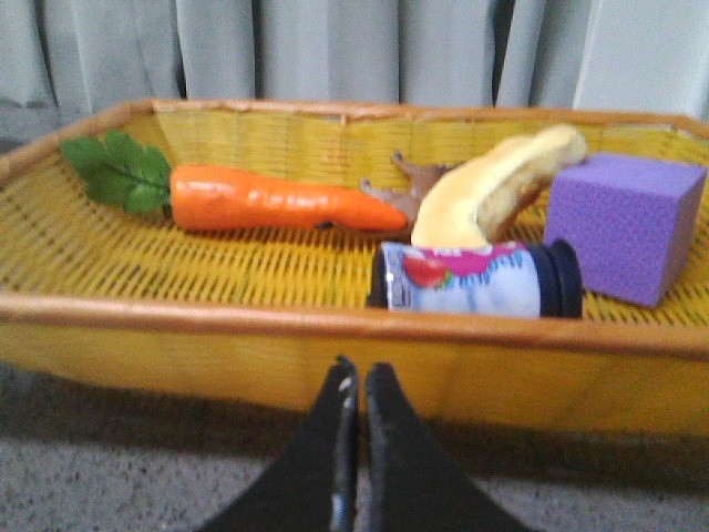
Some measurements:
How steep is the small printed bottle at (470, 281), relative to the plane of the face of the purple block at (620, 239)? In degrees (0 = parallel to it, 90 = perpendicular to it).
41 deg
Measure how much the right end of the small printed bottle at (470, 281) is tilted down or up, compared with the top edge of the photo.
down by 2 deg
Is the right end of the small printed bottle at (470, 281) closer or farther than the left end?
farther
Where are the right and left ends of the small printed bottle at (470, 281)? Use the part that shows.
(582, 285) and (368, 277)
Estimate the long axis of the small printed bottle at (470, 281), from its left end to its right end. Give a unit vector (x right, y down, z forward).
x=1.00, y=0.03, z=0.08
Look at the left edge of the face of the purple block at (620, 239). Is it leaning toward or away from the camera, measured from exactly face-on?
away from the camera
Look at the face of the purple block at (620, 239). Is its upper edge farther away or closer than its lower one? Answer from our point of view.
closer
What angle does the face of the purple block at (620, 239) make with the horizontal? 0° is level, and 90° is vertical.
85 deg
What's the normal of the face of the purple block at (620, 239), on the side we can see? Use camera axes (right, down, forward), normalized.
x=-0.61, y=0.34, z=-0.71
